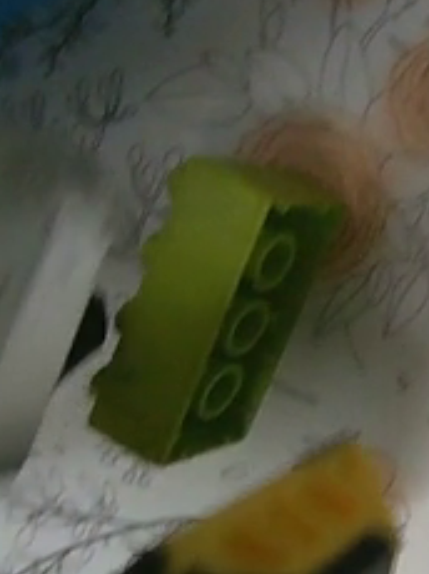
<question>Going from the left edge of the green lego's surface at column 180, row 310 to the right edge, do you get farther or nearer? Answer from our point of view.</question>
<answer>nearer</answer>
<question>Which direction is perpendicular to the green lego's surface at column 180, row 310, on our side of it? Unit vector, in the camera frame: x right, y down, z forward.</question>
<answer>[-0.55, 0.05, -0.83]</answer>
